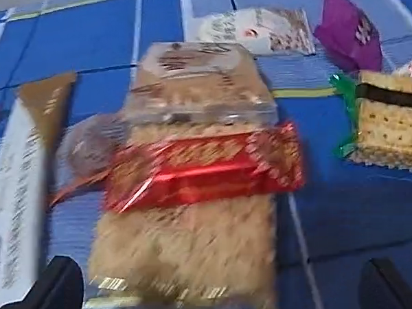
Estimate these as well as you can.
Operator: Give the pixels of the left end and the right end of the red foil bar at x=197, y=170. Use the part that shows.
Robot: x=93, y=185 and x=302, y=155
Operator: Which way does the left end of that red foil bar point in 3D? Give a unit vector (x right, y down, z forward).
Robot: x=-0.99, y=0.15, z=0.08
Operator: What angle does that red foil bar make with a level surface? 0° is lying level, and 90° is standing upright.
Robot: 4 degrees
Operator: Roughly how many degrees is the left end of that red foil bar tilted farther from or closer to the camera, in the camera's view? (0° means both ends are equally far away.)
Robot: farther from the camera by 6 degrees
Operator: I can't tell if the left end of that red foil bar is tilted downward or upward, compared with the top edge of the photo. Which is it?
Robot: downward
